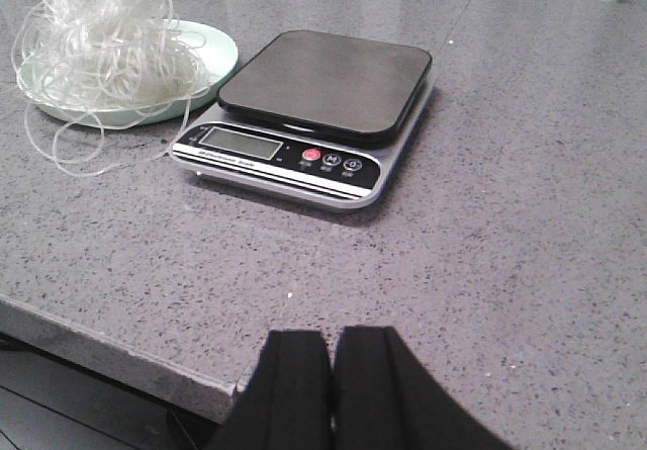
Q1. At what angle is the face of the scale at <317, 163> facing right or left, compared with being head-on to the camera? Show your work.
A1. Normal (right, down, forward): x=-0.03, y=-0.64, z=-0.77
Result: 3° left

